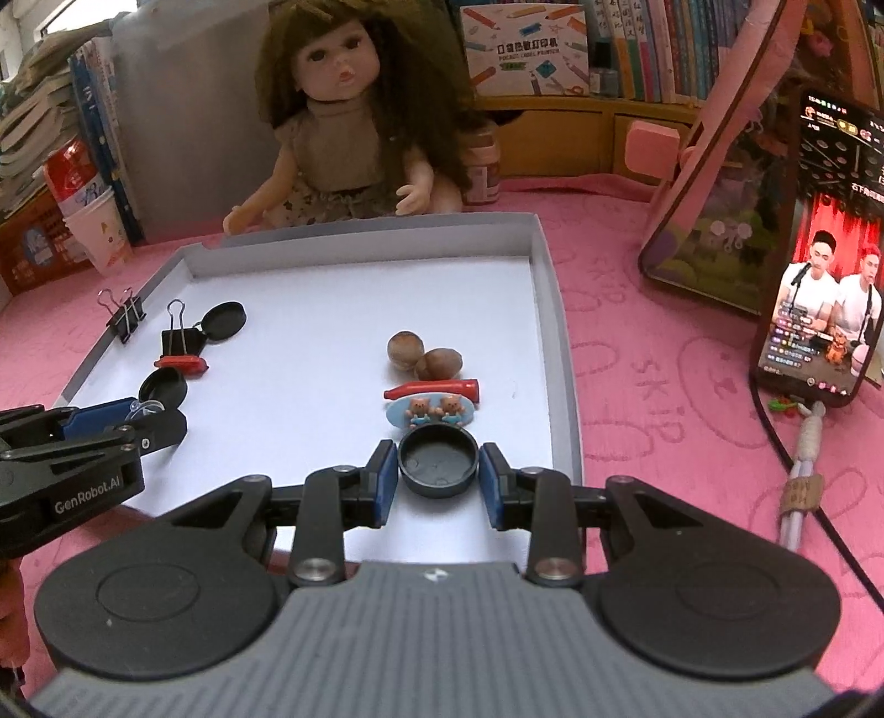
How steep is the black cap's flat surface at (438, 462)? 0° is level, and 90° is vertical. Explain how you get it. Normal (right, down, forward): (0.03, -0.34, -0.94)
Up: (-0.09, -0.69, -0.72)
Result: 25°.
